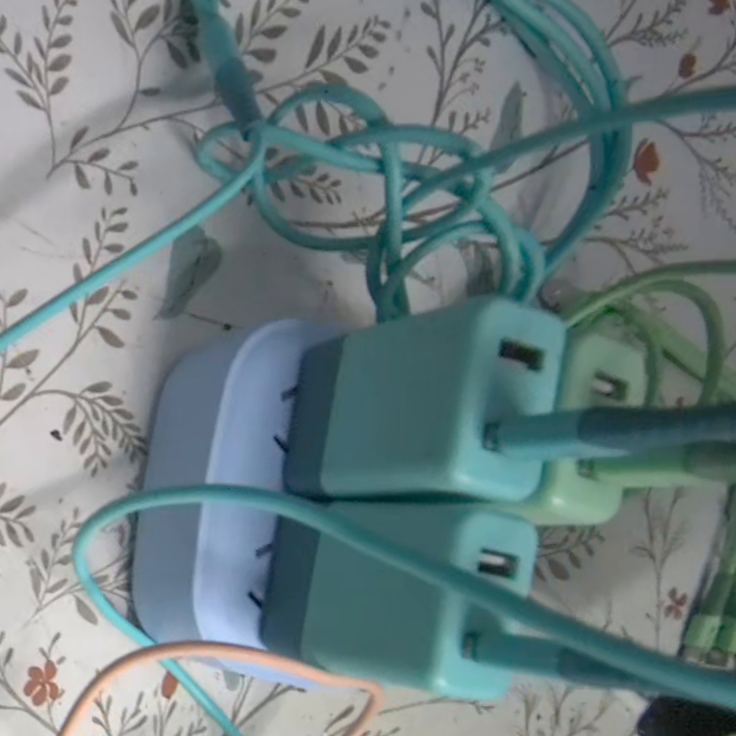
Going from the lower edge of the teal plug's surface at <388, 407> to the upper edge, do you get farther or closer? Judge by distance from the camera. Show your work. Normal (right, down, forward): x=-0.66, y=-0.27, z=-0.71
Result: Farther
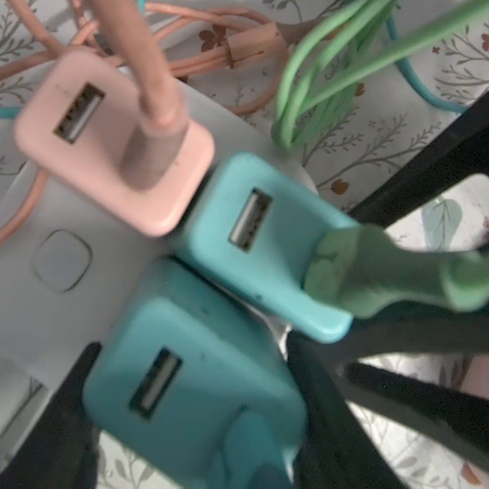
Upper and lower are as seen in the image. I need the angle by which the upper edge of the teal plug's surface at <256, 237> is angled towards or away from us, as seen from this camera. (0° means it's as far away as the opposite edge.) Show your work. Normal (right, down, forward): x=0.19, y=0.05, z=-0.98
Result: 2 deg towards us
